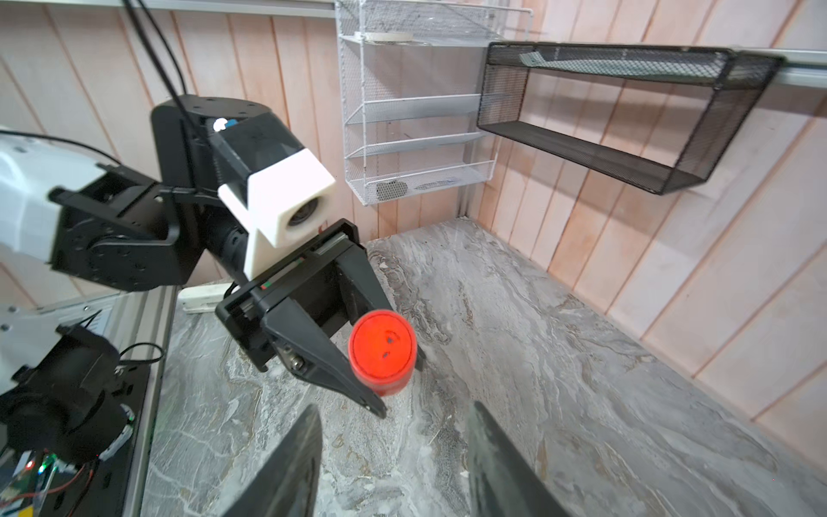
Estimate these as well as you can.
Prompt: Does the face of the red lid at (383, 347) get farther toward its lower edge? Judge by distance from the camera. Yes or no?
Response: No

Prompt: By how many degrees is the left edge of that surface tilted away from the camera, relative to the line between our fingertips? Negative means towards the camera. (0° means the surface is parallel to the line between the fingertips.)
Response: -4

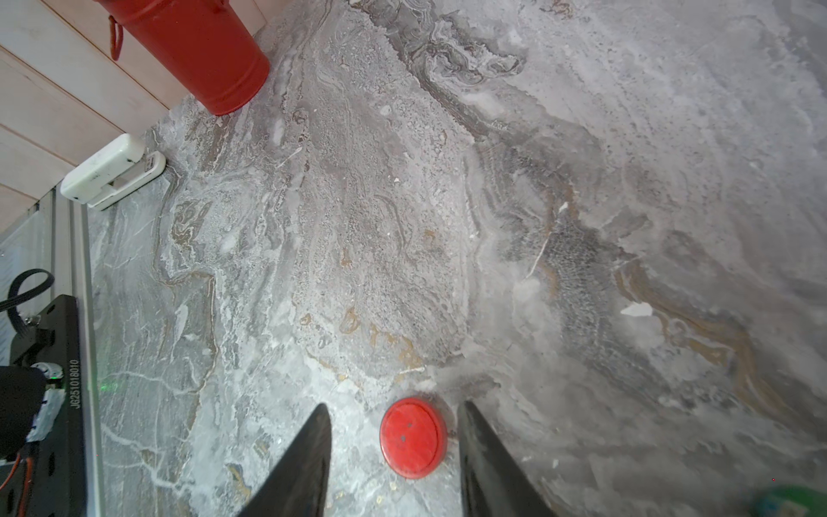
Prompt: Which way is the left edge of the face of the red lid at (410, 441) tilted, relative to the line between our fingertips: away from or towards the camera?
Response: Away

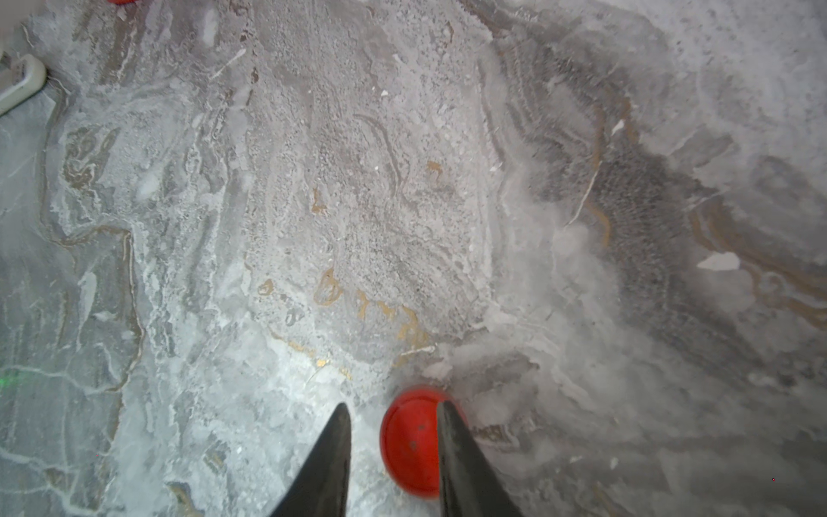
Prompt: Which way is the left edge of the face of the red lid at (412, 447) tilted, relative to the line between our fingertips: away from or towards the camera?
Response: Away

